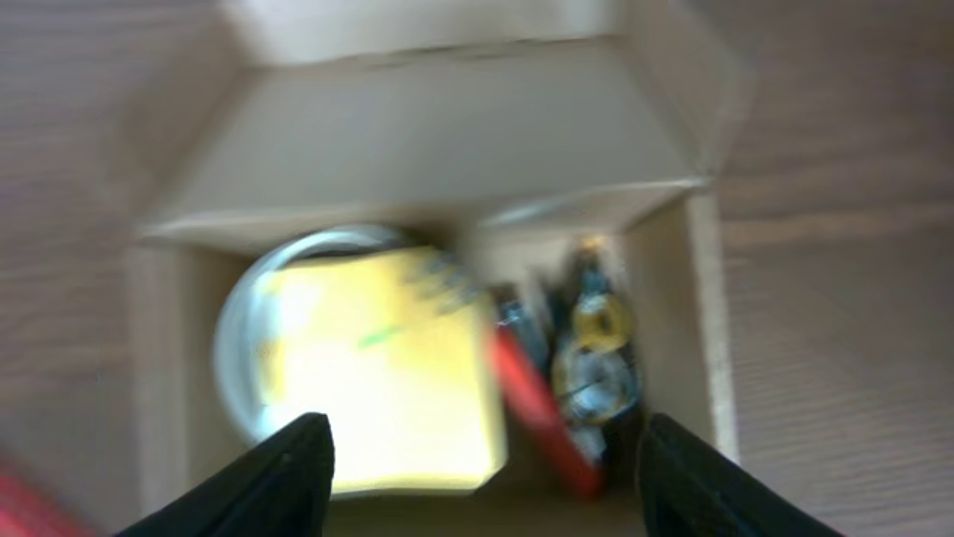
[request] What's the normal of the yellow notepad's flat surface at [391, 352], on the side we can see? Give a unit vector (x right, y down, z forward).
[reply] x=-0.03, y=-0.30, z=-0.95
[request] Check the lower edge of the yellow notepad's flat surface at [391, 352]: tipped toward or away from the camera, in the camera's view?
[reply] Toward
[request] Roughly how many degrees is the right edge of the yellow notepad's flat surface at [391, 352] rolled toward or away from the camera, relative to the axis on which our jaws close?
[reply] Toward by 1 degree
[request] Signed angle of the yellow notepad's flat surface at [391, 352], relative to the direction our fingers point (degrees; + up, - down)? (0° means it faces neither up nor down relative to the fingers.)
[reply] 44
